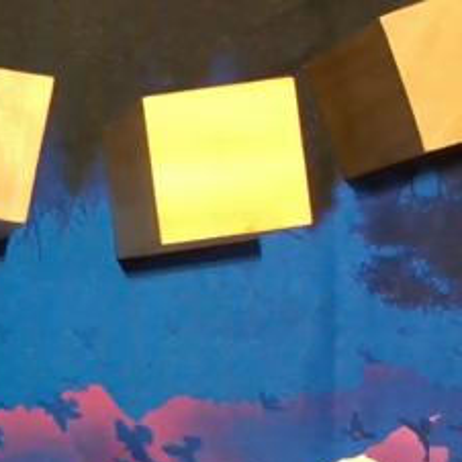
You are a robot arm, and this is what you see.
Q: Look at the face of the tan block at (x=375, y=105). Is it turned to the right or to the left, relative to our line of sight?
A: left
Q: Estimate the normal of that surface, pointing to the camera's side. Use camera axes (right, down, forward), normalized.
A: [-0.86, 0.32, -0.39]
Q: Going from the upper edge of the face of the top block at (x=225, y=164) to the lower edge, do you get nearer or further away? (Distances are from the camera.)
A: nearer
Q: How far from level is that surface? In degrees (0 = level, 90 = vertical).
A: 1 degree
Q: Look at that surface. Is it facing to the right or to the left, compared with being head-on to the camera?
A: right
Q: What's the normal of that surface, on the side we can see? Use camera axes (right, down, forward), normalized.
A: [0.40, -0.13, -0.91]
